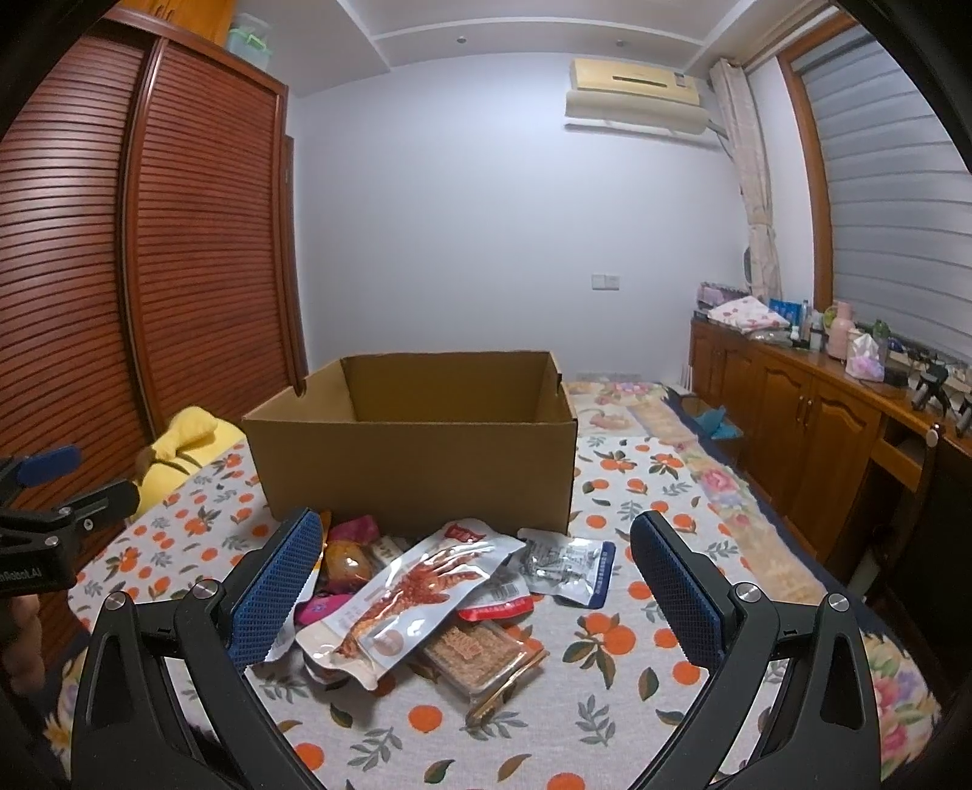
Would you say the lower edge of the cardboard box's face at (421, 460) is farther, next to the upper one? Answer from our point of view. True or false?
True.

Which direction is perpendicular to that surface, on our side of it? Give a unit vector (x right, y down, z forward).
x=-0.06, y=0.38, z=-0.92

